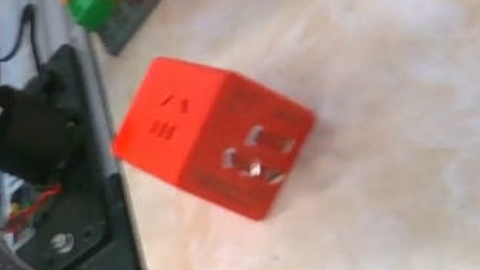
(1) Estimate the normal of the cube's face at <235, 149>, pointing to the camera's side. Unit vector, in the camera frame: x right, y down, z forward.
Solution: [0.64, 0.23, -0.74]
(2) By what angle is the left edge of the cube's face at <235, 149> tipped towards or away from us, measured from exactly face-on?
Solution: 41 degrees towards us
